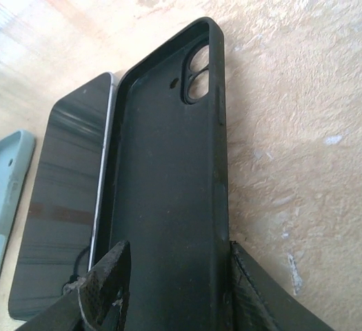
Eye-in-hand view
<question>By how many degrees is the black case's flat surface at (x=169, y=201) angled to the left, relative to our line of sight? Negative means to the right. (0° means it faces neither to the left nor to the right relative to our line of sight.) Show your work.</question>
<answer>Normal (right, down, forward): [-0.61, -0.31, -0.73]
Result: 41</answer>
